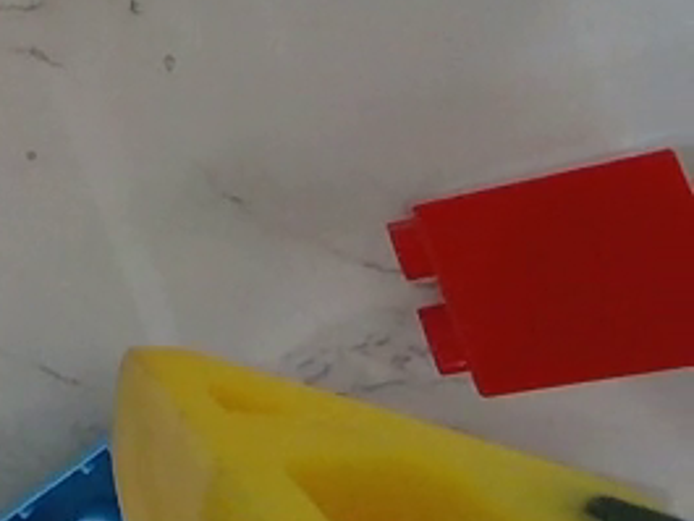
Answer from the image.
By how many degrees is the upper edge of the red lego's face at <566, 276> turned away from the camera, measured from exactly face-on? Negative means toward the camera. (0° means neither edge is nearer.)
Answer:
-7
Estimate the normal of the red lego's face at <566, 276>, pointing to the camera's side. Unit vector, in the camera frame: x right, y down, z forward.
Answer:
(-0.07, 0.11, -0.99)
